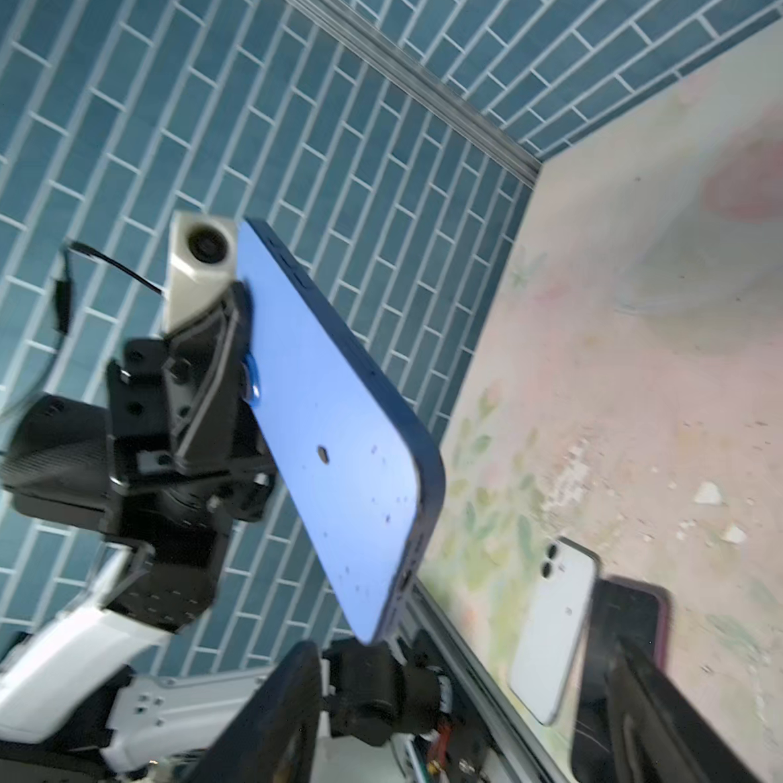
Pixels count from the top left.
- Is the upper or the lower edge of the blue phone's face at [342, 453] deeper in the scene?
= Lower
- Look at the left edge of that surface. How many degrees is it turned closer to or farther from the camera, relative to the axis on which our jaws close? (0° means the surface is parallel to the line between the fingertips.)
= Farther by 51°
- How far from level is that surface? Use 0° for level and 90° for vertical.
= 29°
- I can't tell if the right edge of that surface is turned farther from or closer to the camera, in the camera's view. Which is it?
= Closer
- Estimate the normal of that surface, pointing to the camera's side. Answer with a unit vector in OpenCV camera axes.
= x=-0.85, y=0.08, z=-0.53
